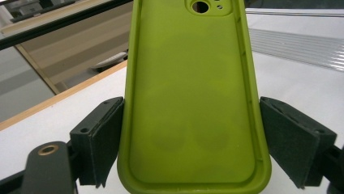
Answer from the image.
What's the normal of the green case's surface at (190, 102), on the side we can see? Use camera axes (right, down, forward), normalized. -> x=-0.01, y=-0.28, z=-0.96
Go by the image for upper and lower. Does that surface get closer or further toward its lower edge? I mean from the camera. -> Closer.
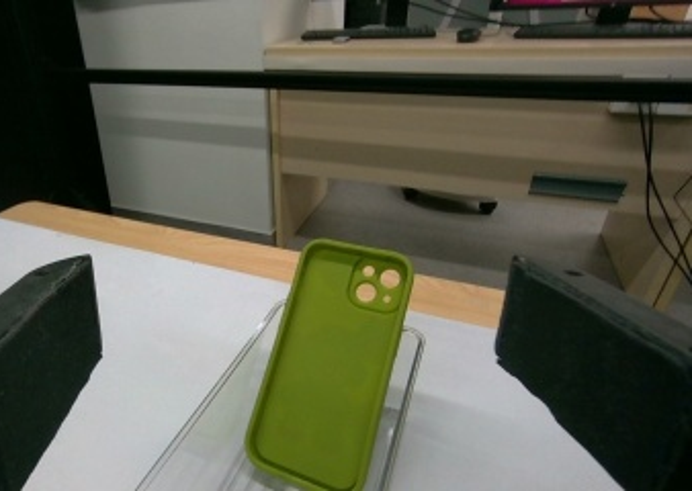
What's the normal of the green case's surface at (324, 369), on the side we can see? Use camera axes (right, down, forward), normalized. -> x=-0.13, y=-0.36, z=-0.92
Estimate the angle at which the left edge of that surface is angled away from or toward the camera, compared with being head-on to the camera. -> 10 deg away.
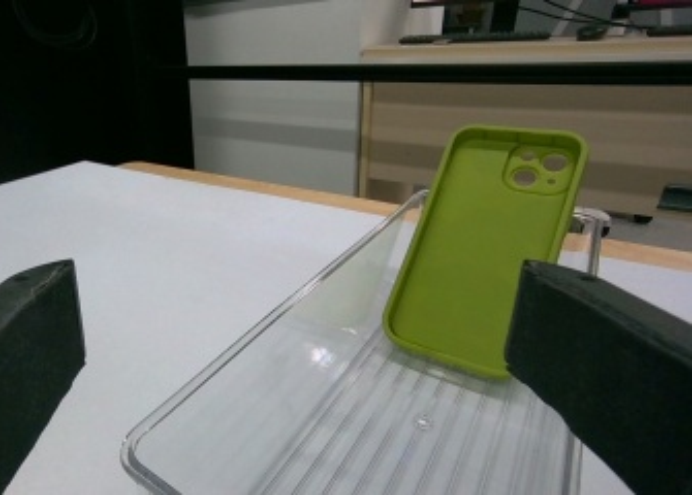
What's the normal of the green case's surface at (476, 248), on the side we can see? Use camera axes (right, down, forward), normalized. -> x=-0.22, y=-0.44, z=-0.87
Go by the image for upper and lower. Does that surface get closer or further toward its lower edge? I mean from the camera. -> Closer.
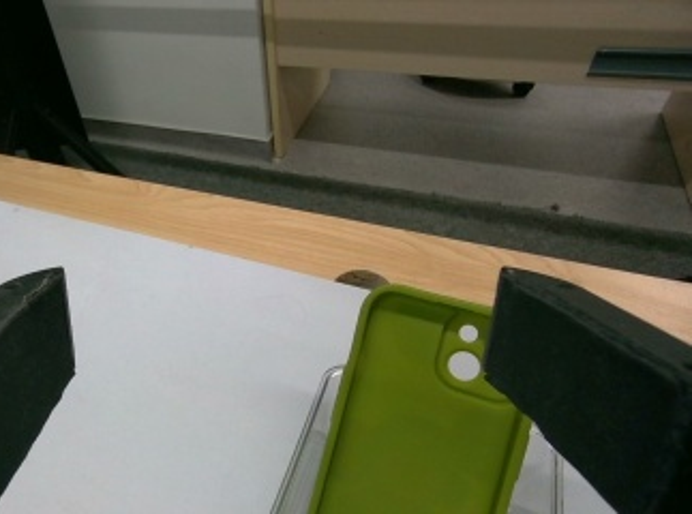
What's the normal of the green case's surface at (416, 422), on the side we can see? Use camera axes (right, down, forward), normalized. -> x=-0.10, y=-0.09, z=-0.99
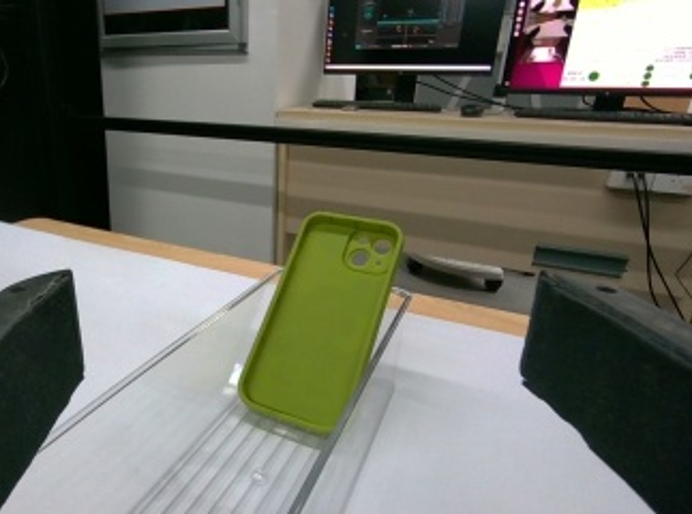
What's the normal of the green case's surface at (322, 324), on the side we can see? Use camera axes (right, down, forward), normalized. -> x=-0.11, y=-0.51, z=-0.85
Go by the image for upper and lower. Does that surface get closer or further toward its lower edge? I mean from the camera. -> Closer.
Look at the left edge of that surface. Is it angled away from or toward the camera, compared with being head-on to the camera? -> Away.
